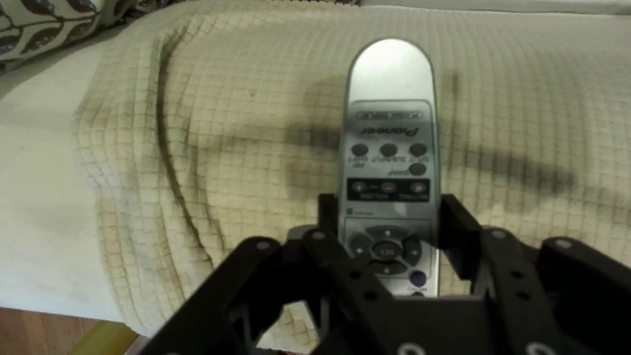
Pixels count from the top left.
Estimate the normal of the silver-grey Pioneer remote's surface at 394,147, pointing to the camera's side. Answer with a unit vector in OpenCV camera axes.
[-0.10, 0.07, -0.99]
